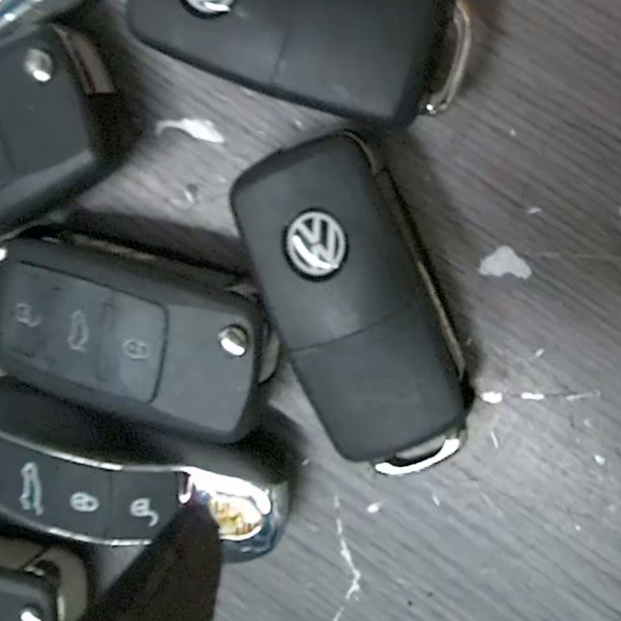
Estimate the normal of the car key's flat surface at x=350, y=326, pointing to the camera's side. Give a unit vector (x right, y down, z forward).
(-0.33, 0.38, -0.86)

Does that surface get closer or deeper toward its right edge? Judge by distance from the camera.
Closer.

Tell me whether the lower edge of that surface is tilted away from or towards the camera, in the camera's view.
Away from the camera.

